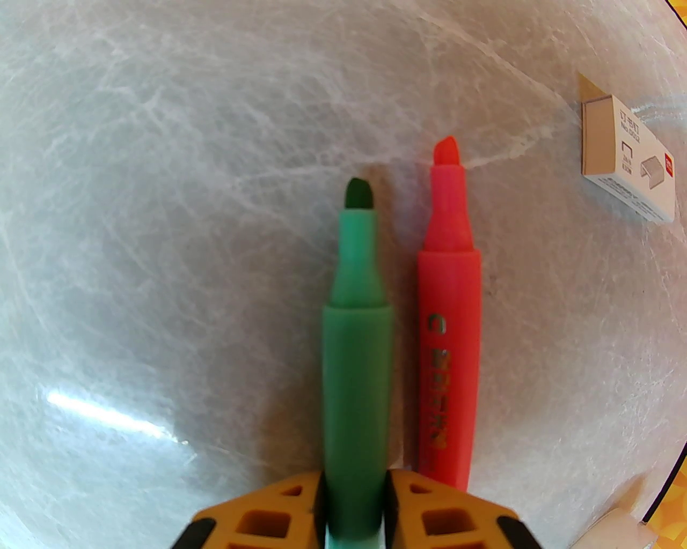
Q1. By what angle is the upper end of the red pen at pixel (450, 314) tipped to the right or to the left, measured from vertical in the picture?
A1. 1° right

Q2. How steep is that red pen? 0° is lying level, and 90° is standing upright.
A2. 3°

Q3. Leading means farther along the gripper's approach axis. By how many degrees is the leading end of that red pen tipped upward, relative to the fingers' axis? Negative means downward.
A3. 71

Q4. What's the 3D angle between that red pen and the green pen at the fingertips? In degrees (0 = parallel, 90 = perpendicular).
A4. 4°

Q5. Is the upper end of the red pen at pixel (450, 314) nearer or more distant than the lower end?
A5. nearer

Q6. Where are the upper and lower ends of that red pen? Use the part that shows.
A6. (444, 137) and (437, 490)

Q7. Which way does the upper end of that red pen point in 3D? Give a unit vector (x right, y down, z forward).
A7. x=-0.04, y=-1.00, z=-0.08

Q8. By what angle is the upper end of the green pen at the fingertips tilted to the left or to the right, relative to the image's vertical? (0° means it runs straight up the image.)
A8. 1° right

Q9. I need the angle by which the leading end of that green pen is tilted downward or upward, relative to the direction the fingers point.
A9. 67° up

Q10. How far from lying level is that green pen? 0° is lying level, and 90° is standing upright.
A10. 6°

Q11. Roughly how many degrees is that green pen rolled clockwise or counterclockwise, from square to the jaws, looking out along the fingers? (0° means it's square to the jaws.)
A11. 1° CW

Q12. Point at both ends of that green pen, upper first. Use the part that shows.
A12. (357, 178) and (354, 547)

